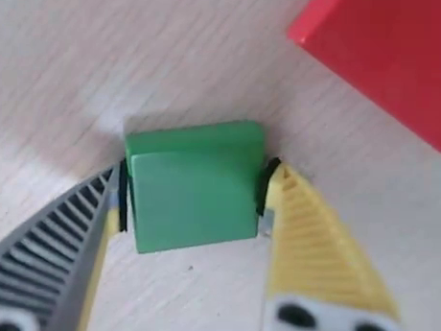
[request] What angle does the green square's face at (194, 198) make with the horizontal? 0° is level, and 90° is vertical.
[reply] 2°
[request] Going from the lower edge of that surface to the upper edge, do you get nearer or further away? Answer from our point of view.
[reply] Nearer
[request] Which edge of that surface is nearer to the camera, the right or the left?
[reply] The left edge
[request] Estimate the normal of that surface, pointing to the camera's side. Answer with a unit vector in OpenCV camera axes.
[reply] x=0.28, y=0.51, z=-0.81
